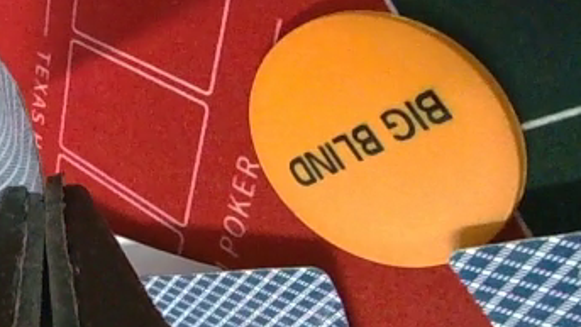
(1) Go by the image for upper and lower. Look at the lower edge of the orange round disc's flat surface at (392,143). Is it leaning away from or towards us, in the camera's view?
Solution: Away
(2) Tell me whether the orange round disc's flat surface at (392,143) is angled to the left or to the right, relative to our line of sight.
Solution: Left
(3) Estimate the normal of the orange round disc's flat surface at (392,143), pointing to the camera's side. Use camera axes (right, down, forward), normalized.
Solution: (-0.47, 0.34, -0.81)
